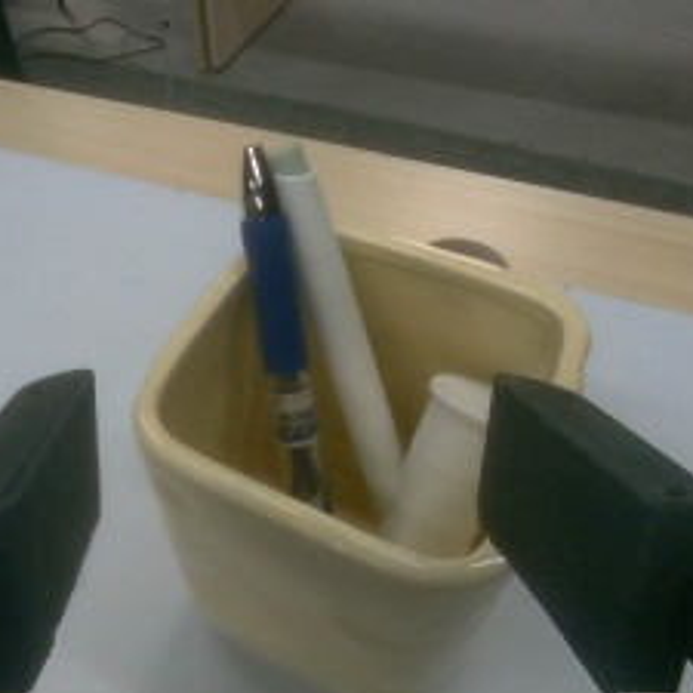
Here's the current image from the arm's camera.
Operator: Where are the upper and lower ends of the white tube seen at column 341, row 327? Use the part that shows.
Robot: column 284, row 147 and column 396, row 507
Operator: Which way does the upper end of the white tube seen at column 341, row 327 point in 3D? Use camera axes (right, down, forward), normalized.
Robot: [-0.27, -0.88, -0.38]
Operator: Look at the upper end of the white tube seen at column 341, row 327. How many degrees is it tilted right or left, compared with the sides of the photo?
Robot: left by 17°
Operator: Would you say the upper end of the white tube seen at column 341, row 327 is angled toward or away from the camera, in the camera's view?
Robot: toward
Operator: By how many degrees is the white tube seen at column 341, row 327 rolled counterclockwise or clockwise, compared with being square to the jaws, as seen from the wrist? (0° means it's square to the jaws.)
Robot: counterclockwise by 20°
